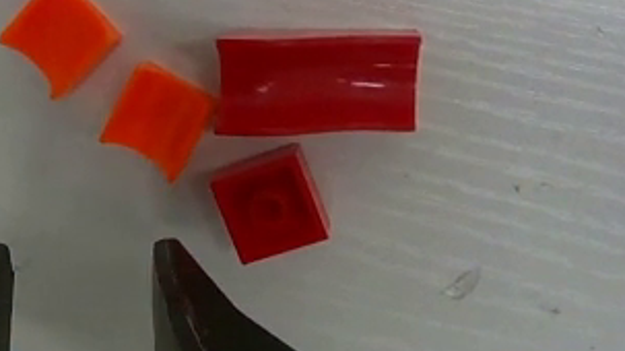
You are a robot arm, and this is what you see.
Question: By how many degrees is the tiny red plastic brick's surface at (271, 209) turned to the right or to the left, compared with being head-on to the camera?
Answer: 7 degrees to the left

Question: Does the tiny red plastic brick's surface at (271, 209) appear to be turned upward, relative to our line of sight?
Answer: no

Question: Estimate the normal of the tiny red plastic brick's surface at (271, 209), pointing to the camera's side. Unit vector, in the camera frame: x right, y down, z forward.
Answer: x=-0.07, y=0.17, z=-0.98

